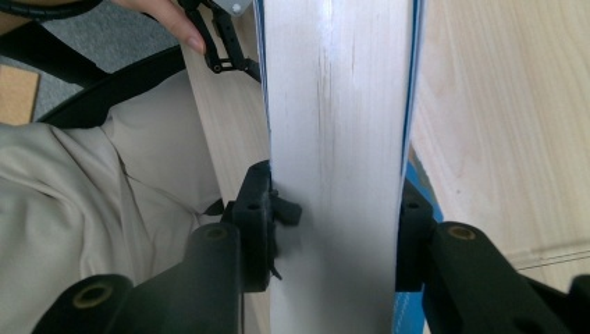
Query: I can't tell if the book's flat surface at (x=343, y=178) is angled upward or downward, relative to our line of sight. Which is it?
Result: downward
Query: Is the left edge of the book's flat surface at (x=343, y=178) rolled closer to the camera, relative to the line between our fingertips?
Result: no
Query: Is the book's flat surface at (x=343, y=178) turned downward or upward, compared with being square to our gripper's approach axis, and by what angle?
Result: 7 degrees upward
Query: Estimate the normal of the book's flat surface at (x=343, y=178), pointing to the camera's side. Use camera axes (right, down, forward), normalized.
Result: (-0.21, 0.18, -0.96)
